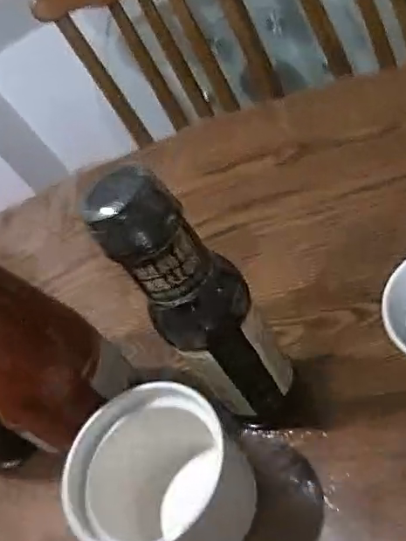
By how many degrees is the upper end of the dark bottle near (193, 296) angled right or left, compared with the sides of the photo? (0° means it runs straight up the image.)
Left by 35°
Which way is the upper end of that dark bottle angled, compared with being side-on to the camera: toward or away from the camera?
Toward
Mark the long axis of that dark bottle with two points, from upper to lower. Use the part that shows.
(105, 176) and (278, 419)
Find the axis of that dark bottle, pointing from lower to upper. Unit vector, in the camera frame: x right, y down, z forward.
x=-0.45, y=-0.69, z=-0.57
